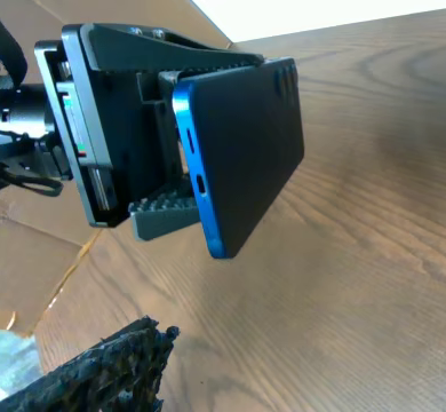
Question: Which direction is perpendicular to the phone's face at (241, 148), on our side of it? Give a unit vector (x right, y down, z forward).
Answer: x=0.88, y=0.03, z=-0.47

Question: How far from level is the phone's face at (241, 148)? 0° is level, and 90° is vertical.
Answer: 65 deg

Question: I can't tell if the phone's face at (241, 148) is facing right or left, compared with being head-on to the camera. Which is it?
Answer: Right

